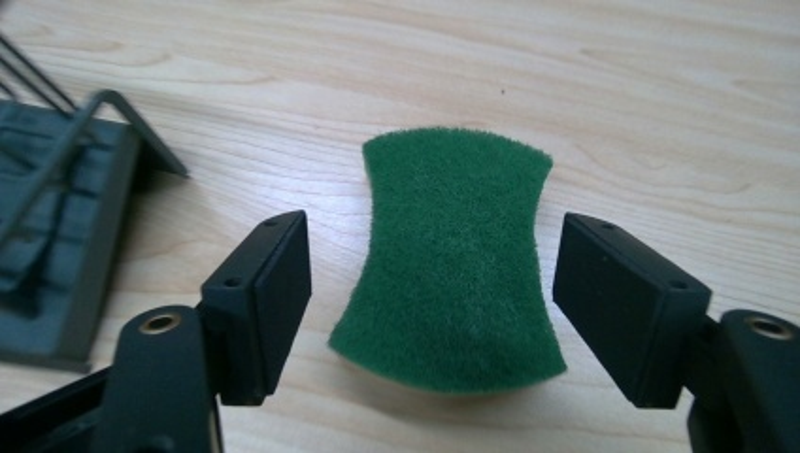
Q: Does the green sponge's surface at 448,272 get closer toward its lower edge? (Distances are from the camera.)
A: Yes.
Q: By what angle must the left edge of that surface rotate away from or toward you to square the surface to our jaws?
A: Turn it 3° toward me.
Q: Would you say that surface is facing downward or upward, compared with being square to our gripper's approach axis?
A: Up.
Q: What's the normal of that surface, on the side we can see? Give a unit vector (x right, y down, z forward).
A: (-0.05, -0.41, -0.91)
